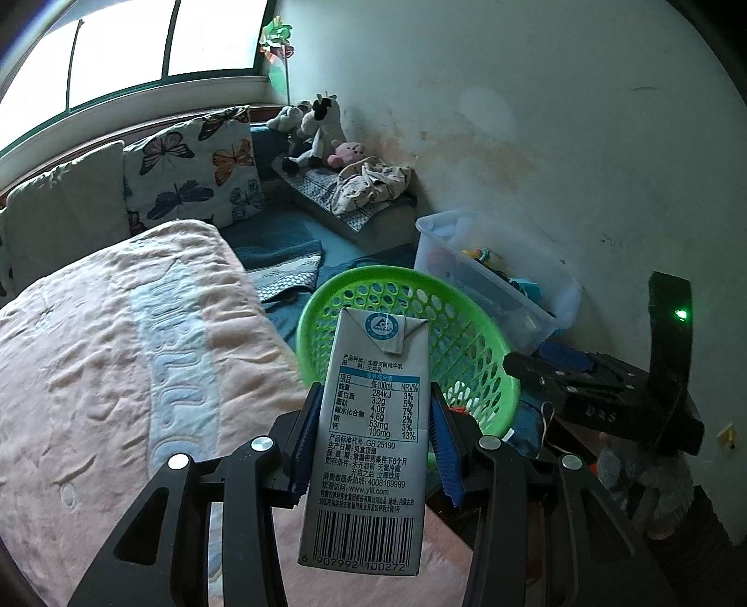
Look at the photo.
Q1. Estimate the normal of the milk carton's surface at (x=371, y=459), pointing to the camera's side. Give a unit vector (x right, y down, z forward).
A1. (0.09, -0.63, -0.77)

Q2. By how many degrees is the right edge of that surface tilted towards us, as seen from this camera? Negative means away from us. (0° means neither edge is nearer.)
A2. -5

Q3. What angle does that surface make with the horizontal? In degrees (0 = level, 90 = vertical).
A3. 10 deg

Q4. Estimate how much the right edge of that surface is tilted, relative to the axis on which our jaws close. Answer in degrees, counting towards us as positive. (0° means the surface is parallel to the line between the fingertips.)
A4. -4

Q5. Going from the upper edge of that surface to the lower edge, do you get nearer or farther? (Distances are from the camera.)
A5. nearer

